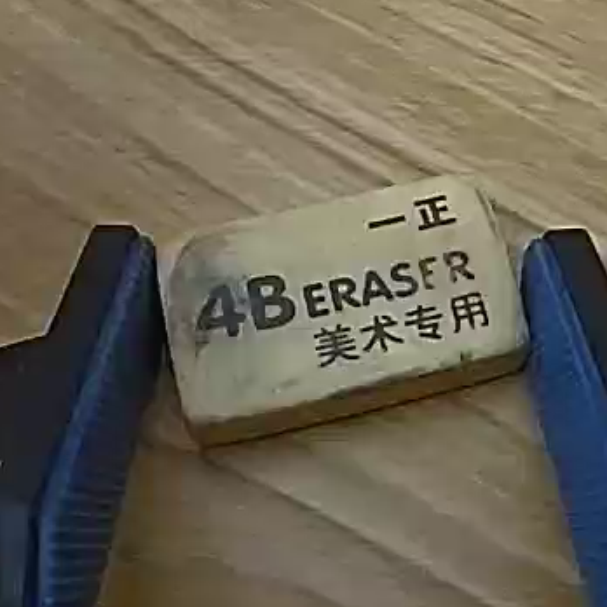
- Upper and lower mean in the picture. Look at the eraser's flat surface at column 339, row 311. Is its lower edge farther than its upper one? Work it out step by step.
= Normal (right, down, forward): x=-0.01, y=-0.31, z=-0.95
Result: No
